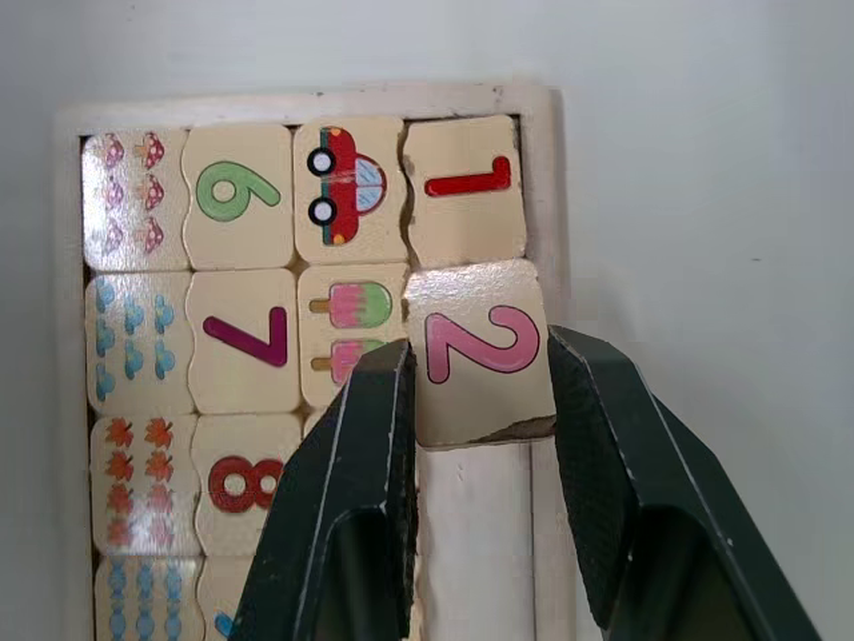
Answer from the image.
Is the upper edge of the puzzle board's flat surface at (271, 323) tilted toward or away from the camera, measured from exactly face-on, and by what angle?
toward the camera by 3 deg
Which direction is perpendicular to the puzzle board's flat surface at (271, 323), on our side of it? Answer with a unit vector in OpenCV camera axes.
x=-0.02, y=0.04, z=-1.00
